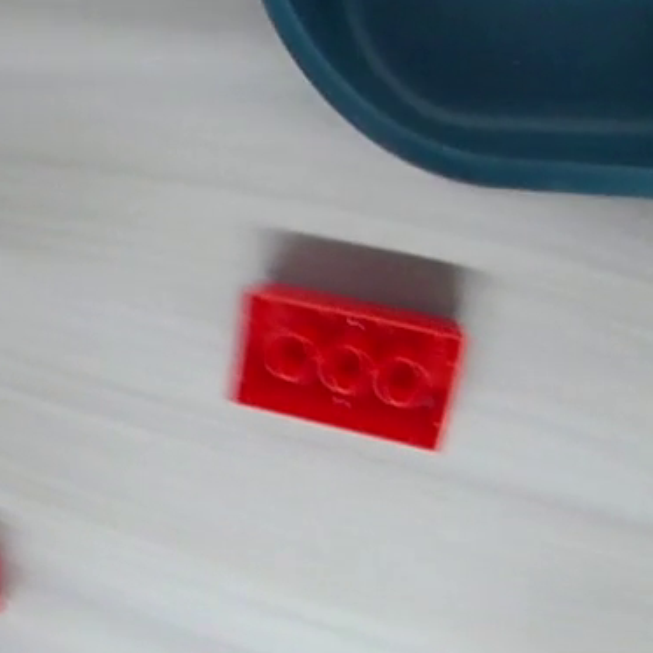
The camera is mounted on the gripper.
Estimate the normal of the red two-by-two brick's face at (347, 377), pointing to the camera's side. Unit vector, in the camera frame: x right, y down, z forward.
x=-0.11, y=0.16, z=-0.98

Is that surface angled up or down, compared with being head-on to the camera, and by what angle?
13° down.

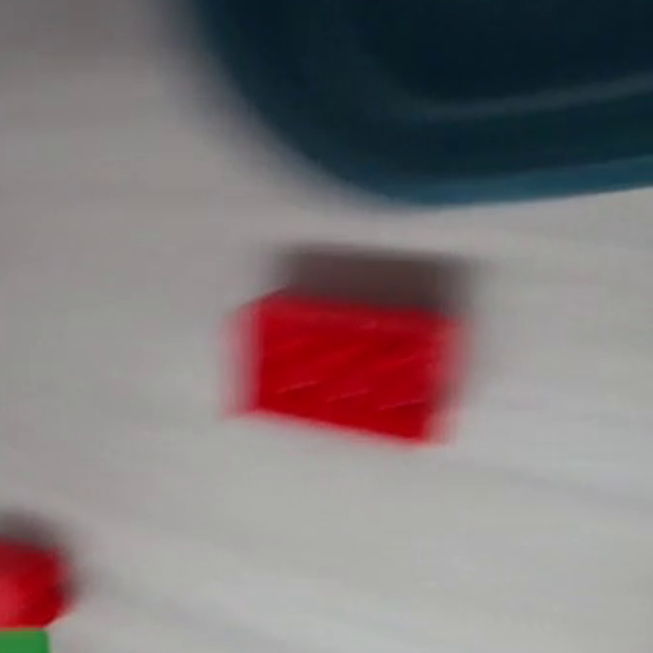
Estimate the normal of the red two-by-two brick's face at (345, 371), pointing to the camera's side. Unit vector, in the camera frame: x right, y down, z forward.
x=-0.29, y=0.23, z=-0.93

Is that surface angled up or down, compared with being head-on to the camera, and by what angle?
16° down.

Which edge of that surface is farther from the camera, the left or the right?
The left edge.

